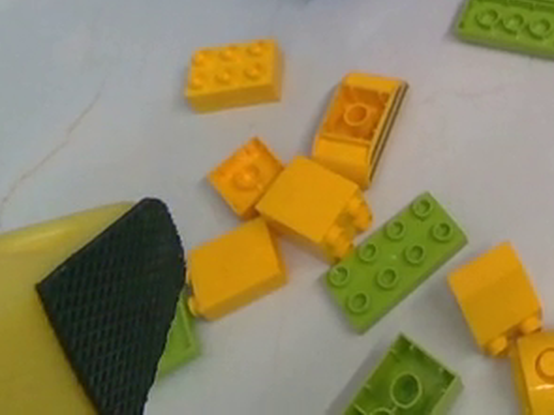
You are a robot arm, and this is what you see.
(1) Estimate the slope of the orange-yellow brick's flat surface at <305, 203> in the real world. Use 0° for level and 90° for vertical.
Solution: 2°
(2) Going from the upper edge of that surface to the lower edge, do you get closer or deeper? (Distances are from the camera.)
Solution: Closer
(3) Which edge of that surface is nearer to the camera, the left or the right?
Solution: The right edge
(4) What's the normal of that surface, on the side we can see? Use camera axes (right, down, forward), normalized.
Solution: x=-0.32, y=-0.38, z=-0.87
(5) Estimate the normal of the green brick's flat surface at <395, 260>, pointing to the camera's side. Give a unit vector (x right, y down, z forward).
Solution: x=-0.30, y=-0.43, z=-0.85
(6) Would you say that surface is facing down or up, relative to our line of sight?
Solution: Up
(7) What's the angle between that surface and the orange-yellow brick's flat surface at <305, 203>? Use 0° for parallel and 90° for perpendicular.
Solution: 3°
